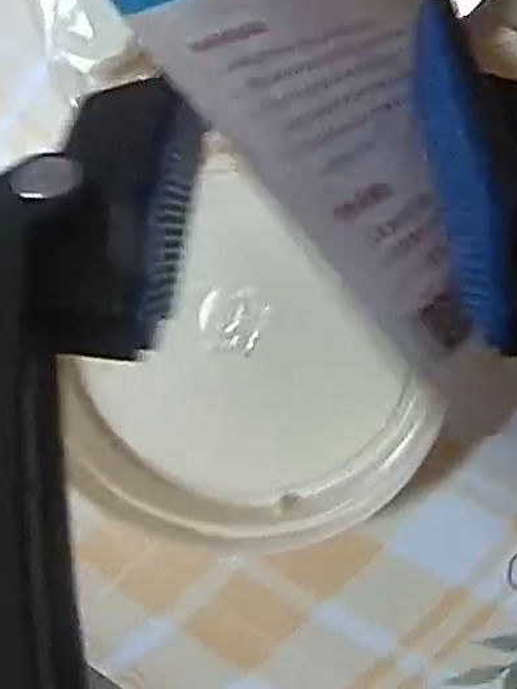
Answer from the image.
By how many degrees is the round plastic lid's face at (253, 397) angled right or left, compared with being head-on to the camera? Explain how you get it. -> Normal (right, down, forward): [-0.23, 0.13, -0.96]
Result: left by 14°
